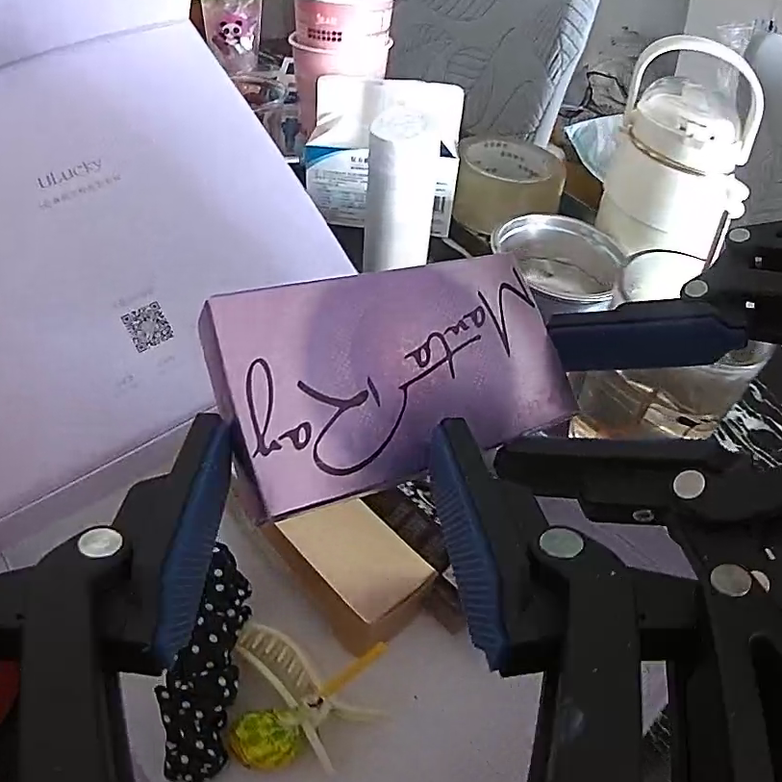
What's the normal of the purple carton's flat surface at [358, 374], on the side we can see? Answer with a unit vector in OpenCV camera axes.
[0.34, -0.35, -0.88]
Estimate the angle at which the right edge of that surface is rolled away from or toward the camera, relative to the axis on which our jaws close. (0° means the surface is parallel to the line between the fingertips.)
13 degrees away
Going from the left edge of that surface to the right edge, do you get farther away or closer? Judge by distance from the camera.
farther away
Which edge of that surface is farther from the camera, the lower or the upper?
upper
